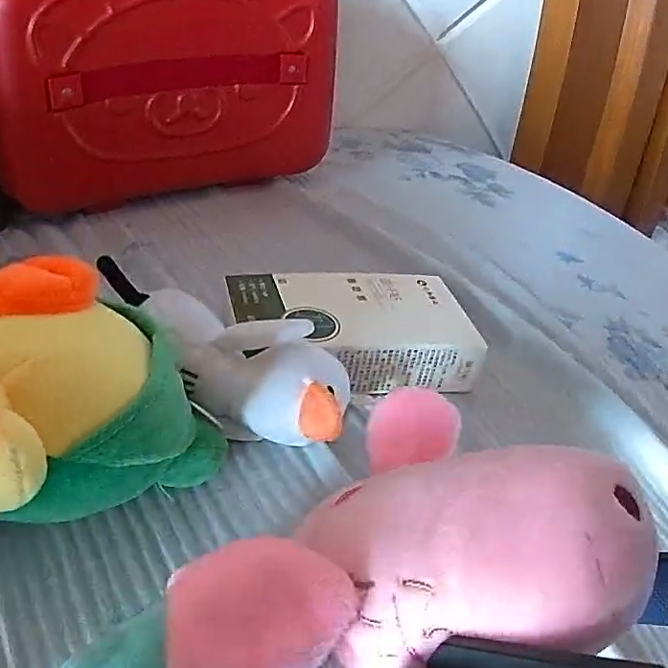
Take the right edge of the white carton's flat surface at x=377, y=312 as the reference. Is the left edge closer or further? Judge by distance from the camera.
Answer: Closer
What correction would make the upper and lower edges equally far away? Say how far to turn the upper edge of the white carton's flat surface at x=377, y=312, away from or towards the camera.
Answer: Turn it 56° towards the camera
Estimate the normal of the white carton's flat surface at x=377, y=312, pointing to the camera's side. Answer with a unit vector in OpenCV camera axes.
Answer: [0.15, -0.80, -0.58]
